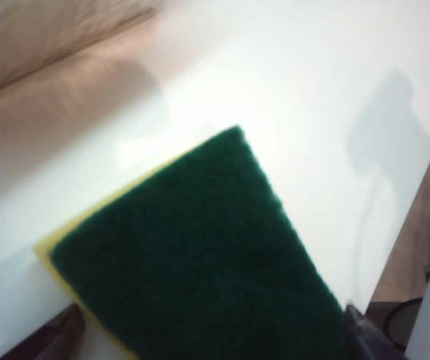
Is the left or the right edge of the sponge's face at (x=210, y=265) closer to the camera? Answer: Left
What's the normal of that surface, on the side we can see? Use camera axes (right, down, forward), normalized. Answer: x=0.42, y=-0.23, z=-0.88
